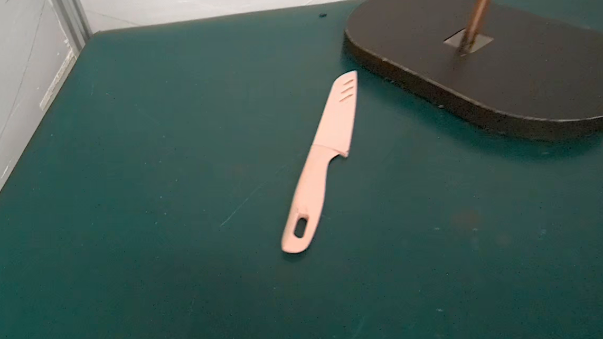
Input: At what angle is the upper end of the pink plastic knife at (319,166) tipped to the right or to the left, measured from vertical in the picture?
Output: right by 19°
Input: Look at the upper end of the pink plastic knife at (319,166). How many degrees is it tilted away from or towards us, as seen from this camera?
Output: away by 44°
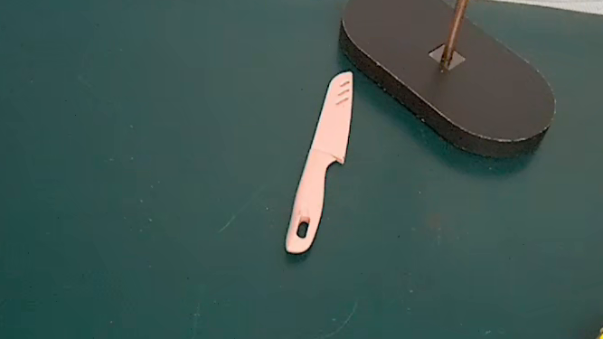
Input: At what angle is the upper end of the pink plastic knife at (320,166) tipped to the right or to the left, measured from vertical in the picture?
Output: right by 17°
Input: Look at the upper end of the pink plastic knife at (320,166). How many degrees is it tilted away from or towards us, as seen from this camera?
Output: away by 47°
